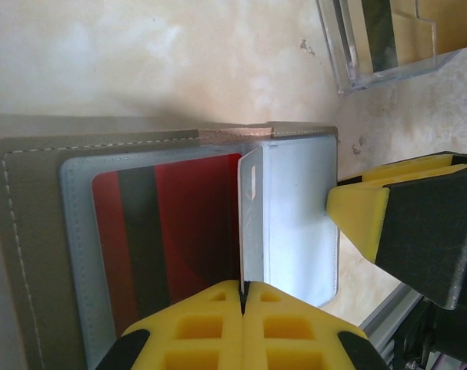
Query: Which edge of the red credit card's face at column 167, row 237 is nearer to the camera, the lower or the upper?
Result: upper
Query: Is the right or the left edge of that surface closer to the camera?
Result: left
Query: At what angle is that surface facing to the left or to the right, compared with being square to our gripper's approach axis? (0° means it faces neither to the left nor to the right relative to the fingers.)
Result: 43 deg right
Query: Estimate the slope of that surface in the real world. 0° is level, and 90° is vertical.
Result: 3 deg
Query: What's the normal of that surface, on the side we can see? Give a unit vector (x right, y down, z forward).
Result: x=0.63, y=0.08, z=-0.77
